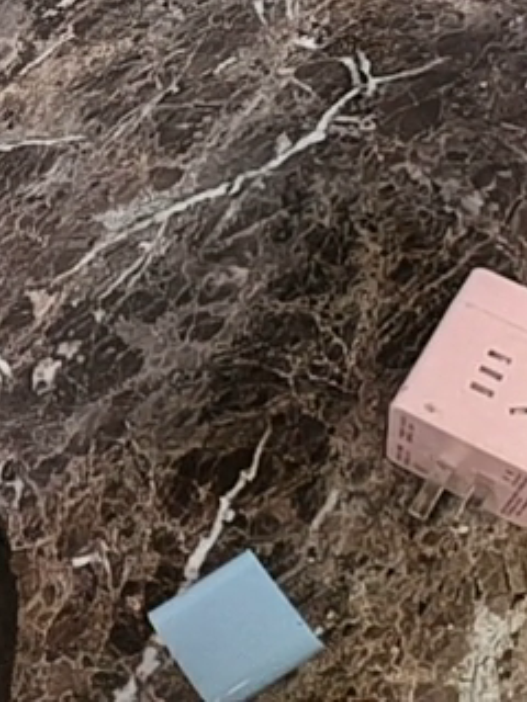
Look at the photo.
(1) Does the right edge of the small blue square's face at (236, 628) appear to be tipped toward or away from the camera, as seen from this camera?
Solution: toward
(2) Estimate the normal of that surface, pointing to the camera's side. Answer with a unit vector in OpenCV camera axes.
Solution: [-0.13, -0.43, -0.89]
